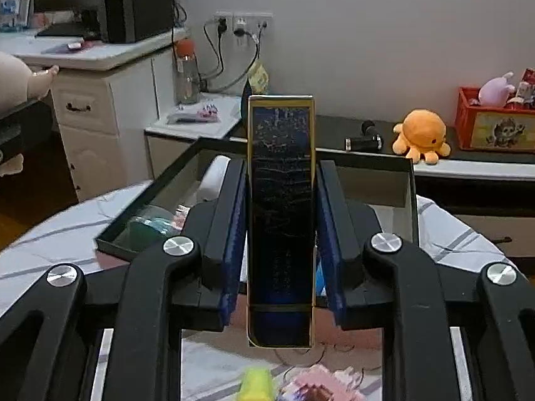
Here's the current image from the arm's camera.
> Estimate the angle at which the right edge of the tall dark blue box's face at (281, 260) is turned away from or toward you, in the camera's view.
away by 2 degrees
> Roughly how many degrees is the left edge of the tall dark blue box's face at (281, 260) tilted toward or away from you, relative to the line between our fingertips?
toward by 1 degree
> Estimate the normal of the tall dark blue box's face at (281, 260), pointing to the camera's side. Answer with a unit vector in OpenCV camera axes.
x=-0.01, y=0.06, z=-1.00
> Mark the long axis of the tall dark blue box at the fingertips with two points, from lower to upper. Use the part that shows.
(278, 347) and (286, 94)
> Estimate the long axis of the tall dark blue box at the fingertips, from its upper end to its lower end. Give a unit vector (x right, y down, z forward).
x=-0.03, y=1.00, z=0.09
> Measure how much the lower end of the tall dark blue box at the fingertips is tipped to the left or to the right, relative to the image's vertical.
left by 2 degrees
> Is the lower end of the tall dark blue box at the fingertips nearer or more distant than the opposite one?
more distant
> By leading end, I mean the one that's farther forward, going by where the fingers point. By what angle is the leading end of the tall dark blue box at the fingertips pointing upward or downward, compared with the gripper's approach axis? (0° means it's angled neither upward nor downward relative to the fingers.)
up by 62 degrees
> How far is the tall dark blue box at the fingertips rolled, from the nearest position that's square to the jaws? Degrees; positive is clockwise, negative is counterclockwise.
2
